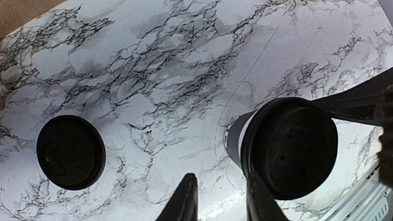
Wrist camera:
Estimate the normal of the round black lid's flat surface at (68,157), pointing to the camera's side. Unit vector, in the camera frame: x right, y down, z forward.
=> x=0.19, y=-0.11, z=-0.97
